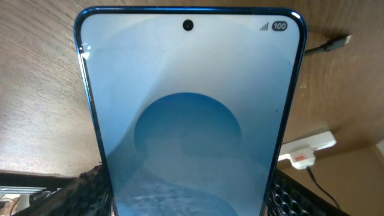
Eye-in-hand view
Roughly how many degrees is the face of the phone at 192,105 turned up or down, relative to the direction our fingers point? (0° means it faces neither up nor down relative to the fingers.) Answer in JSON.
{"direction": "up", "degrees": 4}
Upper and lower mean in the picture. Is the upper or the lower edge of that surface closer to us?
upper
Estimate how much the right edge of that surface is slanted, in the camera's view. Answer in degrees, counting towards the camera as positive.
2
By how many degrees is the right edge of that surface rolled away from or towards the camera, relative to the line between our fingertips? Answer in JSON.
{"direction": "towards", "degrees": 2}
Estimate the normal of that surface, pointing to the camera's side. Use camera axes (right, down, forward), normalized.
(-0.04, 0.38, -0.93)
